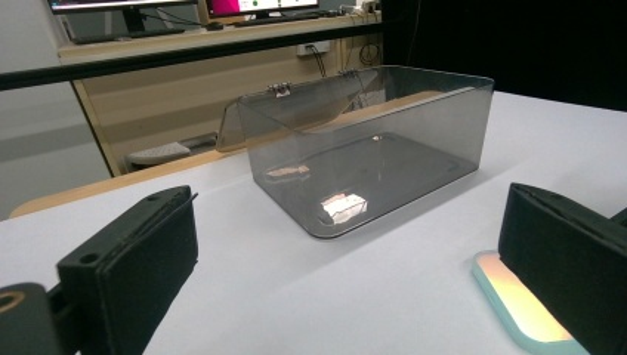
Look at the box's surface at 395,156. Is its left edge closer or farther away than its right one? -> Closer.
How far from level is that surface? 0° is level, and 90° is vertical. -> 88 deg.
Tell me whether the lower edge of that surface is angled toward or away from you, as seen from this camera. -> Away.
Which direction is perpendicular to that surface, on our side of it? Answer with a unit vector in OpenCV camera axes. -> x=0.52, y=0.38, z=-0.77
